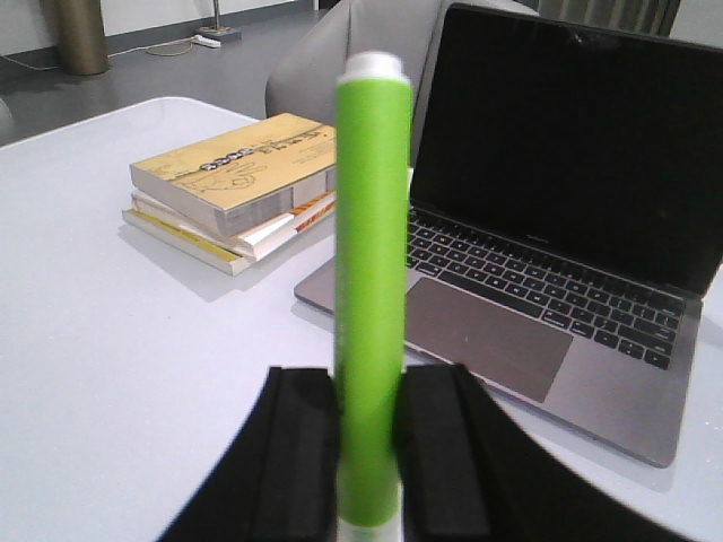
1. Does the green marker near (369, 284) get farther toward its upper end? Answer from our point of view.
no
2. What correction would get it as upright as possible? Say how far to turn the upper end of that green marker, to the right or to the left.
turn it right by 3°
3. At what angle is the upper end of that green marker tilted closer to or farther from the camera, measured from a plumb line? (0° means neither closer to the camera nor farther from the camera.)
farther by 24°
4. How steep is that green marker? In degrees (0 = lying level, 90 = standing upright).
66°
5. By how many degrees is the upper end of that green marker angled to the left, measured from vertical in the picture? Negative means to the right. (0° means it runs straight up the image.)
0
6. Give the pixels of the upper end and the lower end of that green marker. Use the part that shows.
(370, 52) and (367, 526)
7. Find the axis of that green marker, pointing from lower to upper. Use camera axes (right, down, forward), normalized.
[0.00, -0.97, -0.22]
